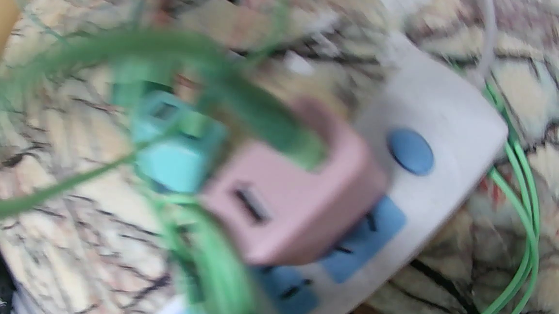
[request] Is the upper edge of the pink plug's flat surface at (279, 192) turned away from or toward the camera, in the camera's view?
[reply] Away from the camera.
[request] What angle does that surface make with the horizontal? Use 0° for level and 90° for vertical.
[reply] 6°.
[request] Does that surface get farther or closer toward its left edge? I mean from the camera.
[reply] Farther.
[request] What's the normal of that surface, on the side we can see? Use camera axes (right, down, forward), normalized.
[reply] x=-0.32, y=-0.30, z=-0.90
